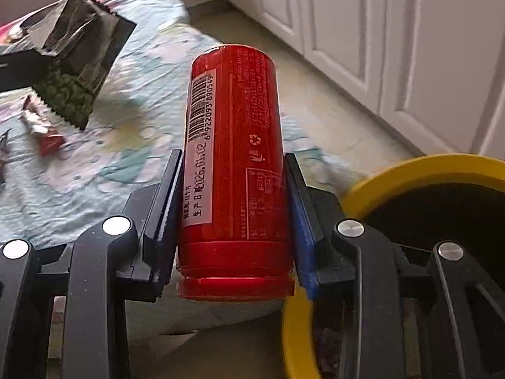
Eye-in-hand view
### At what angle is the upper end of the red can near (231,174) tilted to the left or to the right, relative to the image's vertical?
2° to the left

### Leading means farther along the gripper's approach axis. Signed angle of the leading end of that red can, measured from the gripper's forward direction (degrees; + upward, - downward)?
37

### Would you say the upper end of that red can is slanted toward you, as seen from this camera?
no

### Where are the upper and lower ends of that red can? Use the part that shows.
(228,45) and (235,301)

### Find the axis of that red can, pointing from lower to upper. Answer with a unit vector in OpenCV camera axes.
[-0.05, -0.94, 0.33]

